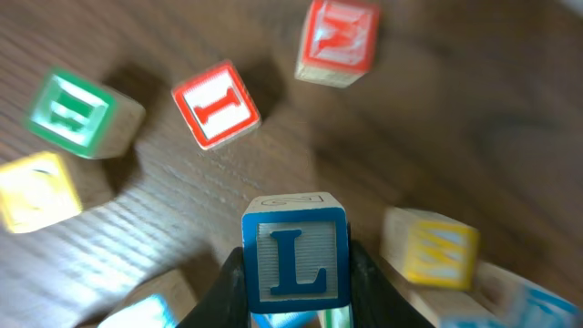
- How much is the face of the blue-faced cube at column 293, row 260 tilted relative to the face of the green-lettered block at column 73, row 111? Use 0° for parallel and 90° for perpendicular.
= 4°.
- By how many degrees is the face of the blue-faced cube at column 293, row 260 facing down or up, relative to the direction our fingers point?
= Up by 23°.
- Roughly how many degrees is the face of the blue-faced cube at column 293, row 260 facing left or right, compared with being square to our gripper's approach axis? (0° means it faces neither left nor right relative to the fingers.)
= Right by 2°.
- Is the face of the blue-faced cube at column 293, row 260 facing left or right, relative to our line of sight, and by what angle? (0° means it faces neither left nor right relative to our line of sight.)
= Right by 3°.
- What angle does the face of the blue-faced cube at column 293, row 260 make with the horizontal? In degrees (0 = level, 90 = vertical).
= 4°.
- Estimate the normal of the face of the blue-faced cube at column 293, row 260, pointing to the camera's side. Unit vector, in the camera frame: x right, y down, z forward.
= (0.04, 0.02, -1.00)
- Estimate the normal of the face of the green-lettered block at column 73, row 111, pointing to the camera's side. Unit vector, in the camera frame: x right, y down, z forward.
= (0.08, 0.06, -0.99)
